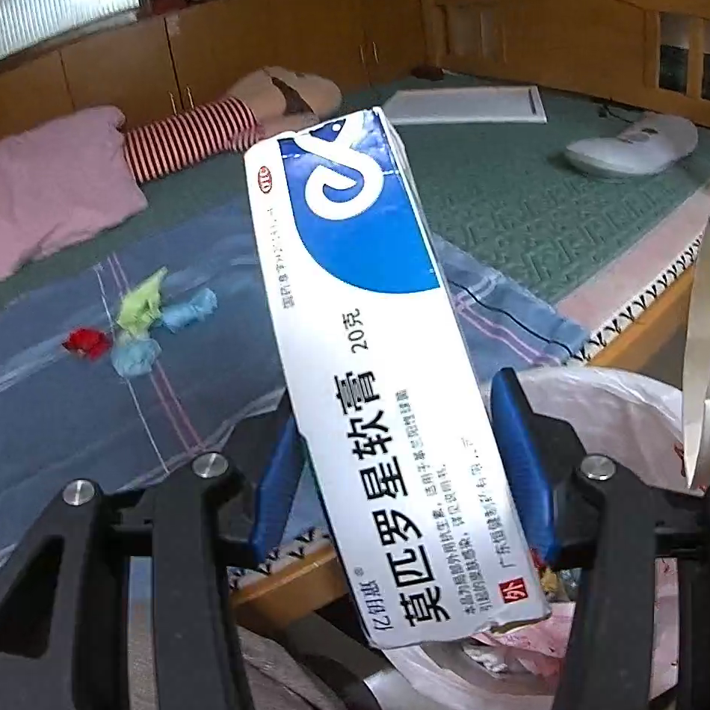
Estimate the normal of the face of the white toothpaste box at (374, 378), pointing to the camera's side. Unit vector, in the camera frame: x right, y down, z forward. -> (-0.22, -0.14, -0.97)
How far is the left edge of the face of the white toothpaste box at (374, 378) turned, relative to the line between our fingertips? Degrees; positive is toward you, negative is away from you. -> -8
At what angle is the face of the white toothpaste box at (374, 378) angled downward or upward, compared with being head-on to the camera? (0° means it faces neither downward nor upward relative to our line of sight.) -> up by 5 degrees
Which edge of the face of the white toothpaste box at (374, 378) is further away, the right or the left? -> left
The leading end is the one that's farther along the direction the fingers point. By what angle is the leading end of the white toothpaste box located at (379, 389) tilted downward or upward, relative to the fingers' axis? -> up by 53 degrees
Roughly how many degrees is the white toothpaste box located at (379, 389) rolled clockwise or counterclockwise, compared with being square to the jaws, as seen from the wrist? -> CCW by 19 degrees
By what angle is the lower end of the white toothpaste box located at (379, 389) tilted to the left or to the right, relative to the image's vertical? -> right by 16 degrees
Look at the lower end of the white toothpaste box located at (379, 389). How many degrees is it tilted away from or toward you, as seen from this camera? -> toward by 9 degrees
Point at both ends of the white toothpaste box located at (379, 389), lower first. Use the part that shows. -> (458, 647) and (312, 122)
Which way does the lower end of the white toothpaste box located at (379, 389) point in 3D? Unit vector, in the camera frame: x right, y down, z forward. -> (0.24, 0.95, -0.19)
